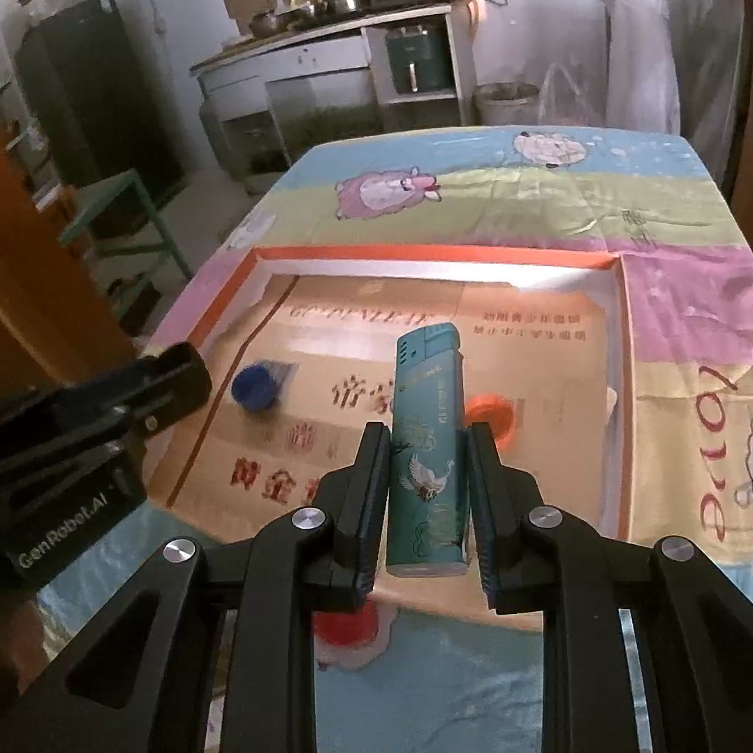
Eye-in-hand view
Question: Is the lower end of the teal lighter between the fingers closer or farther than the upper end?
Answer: Closer.

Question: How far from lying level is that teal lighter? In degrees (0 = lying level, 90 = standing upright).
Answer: 1 degree.

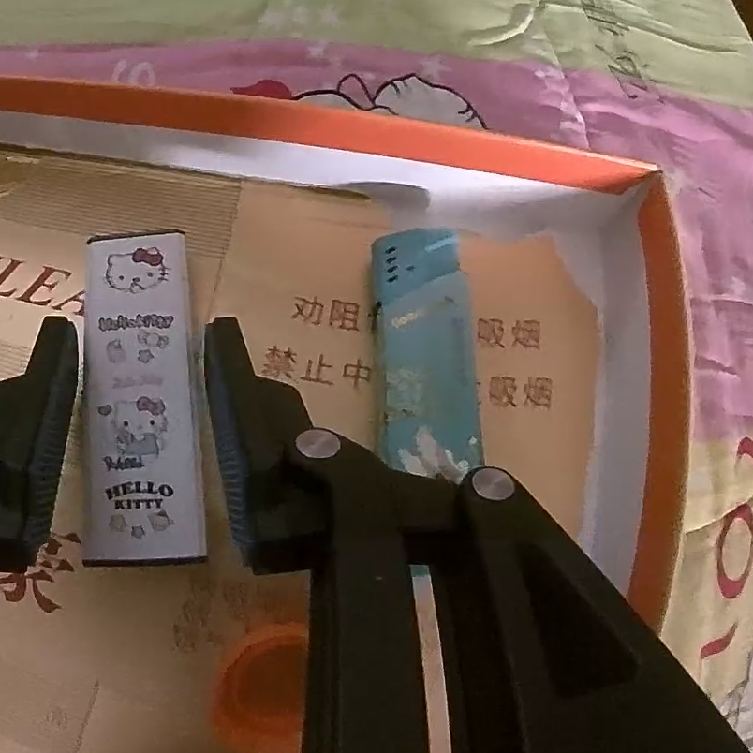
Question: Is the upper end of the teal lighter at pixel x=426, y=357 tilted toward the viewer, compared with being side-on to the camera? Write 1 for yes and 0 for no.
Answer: 0

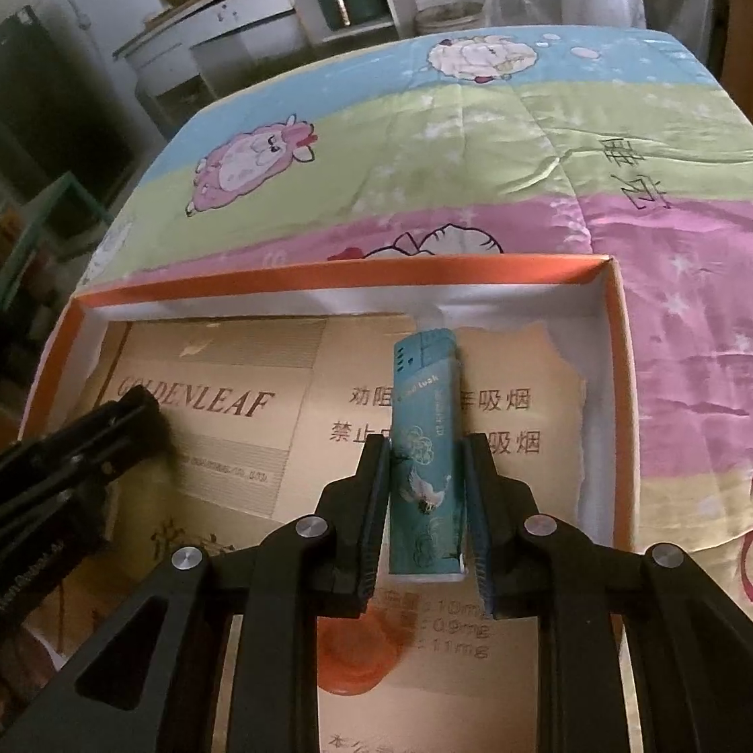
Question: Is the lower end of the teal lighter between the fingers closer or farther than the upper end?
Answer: Closer.

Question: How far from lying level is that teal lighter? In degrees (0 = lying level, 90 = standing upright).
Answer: 8 degrees.

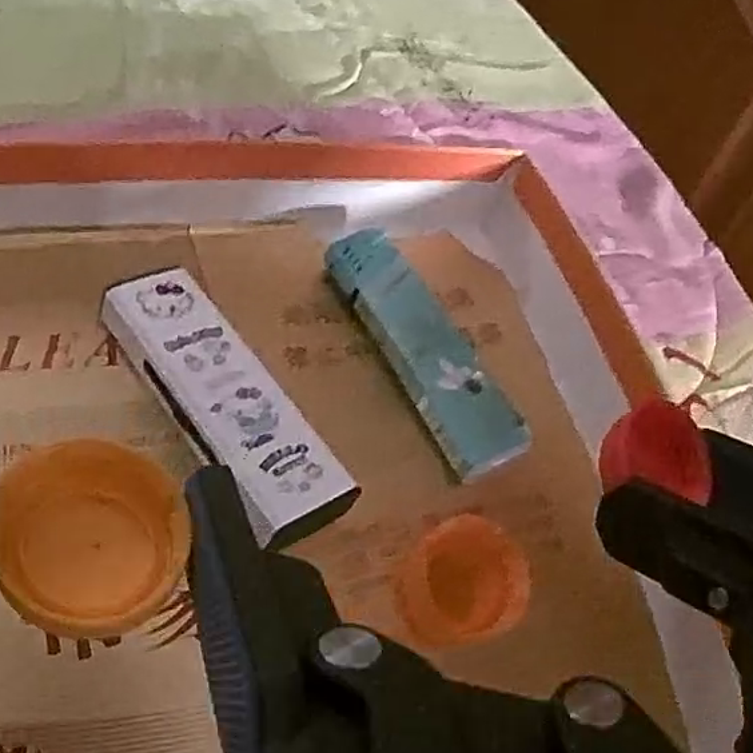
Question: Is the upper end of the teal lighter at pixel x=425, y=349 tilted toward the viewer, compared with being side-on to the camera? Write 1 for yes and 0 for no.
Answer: 0

